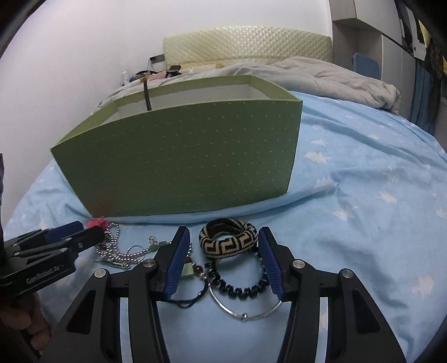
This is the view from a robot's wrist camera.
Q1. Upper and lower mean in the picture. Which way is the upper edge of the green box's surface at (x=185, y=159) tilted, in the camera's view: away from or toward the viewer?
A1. Toward.

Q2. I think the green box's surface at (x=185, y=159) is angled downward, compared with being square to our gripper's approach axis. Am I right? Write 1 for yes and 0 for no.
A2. 1

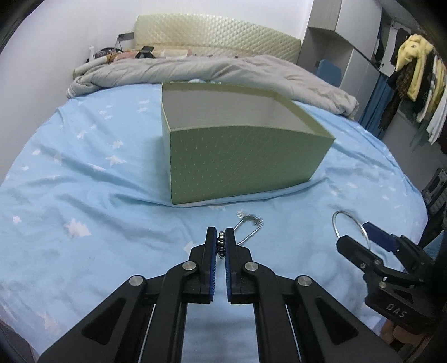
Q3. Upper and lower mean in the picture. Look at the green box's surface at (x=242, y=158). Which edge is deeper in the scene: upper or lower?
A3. Lower.

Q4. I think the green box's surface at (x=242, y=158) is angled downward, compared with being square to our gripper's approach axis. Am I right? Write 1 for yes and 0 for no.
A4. 1

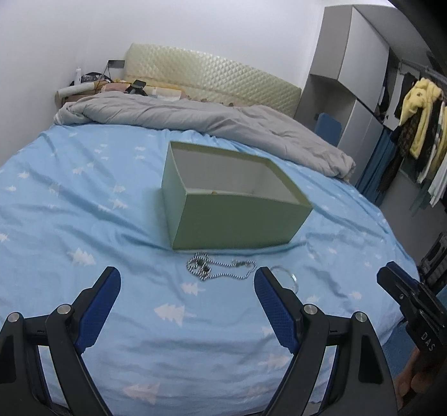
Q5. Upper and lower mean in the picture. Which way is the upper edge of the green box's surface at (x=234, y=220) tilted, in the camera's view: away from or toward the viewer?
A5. Toward.

